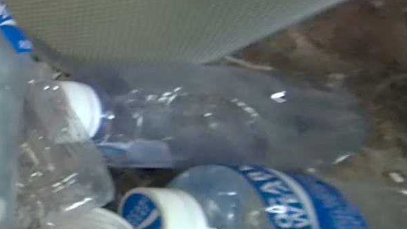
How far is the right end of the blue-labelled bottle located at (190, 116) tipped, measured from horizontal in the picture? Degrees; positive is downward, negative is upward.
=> 3
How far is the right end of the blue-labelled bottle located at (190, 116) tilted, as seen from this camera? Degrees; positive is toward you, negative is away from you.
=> -47
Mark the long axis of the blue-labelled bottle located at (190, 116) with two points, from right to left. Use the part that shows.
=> (366, 127) and (62, 109)
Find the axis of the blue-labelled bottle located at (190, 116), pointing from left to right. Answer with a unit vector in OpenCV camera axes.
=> [0.69, 0.02, 0.72]
